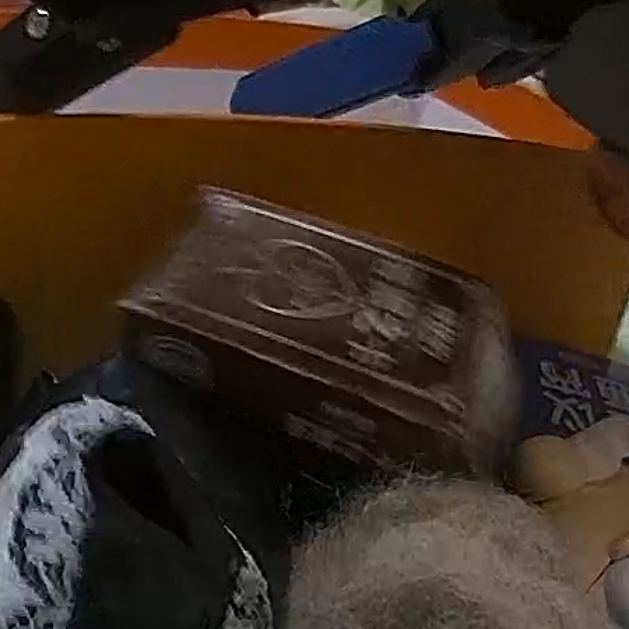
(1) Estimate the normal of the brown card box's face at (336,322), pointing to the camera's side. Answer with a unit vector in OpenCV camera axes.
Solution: (0.16, -0.75, -0.64)
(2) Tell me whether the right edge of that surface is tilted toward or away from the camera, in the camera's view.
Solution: Away from the camera
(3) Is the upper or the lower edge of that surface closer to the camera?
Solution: The lower edge
